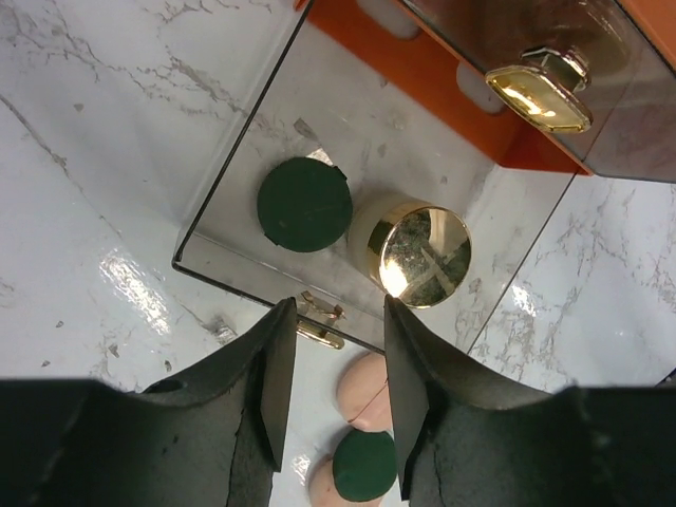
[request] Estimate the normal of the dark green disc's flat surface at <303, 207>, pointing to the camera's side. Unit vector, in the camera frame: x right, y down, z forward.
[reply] x=0.27, y=0.22, z=-0.94
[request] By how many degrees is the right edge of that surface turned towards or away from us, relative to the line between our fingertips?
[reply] away from us by 16°
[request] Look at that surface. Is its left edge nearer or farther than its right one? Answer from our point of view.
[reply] nearer
